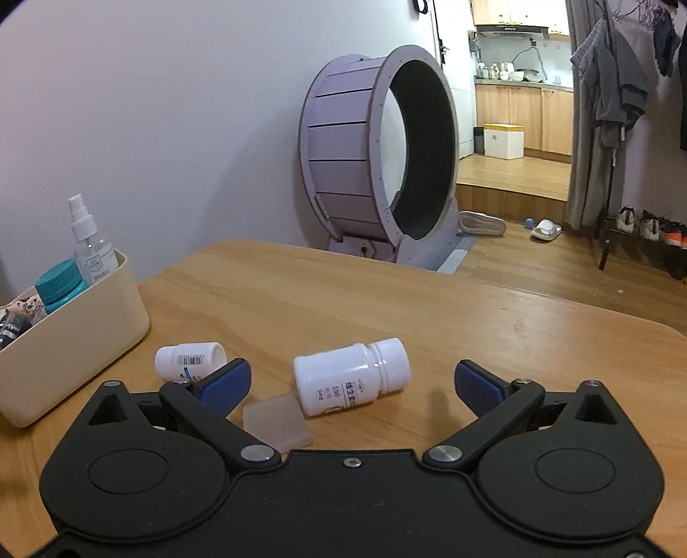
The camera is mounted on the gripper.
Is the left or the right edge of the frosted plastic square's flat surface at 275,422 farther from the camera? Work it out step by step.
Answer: Normal (right, down, forward): [-0.10, -0.83, -0.55]
Result: left
